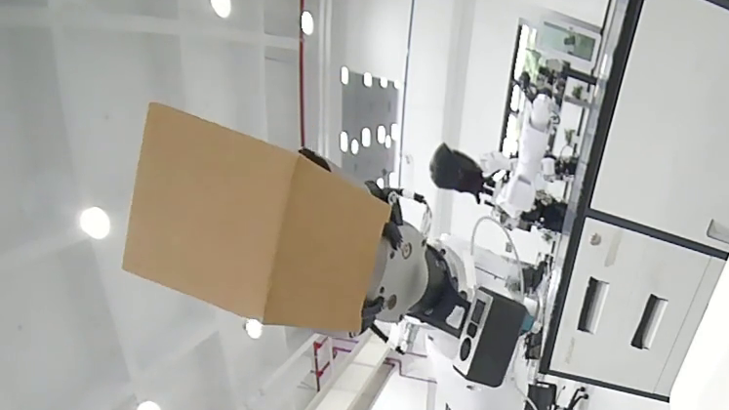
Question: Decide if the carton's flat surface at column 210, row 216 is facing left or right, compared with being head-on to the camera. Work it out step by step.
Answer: Normal (right, down, forward): [-0.43, -0.17, -0.89]
Result: Left.

